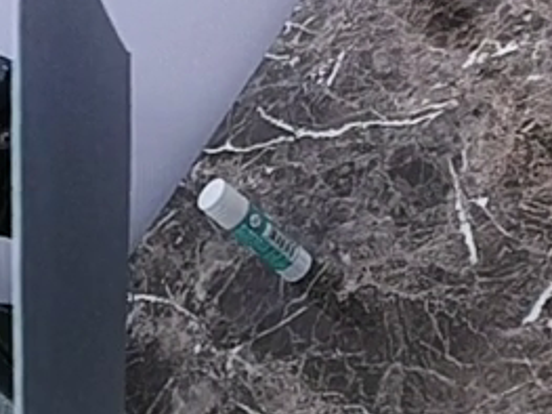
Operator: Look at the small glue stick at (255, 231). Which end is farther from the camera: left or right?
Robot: right
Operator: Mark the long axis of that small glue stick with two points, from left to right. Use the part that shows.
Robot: (204, 188) and (306, 275)
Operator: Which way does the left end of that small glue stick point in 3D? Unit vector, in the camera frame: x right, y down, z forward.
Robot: x=-0.65, y=-0.57, z=-0.51
